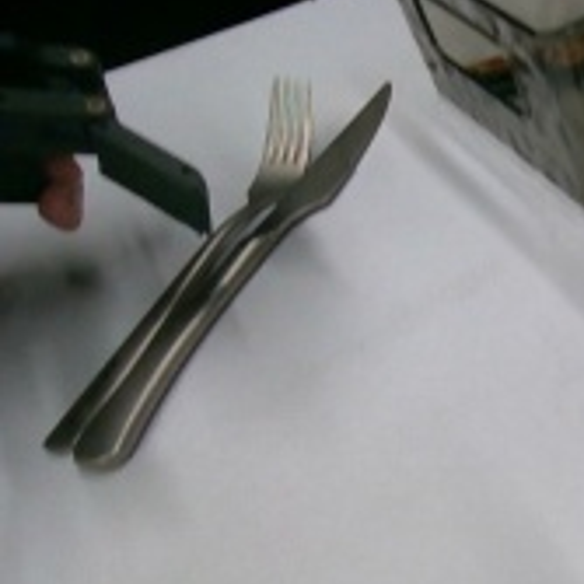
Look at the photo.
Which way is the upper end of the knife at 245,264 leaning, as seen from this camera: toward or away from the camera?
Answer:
Away.
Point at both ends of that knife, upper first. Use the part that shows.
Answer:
395,90 and 74,462
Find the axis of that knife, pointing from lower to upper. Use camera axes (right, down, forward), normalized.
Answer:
[0.51, -0.72, 0.47]
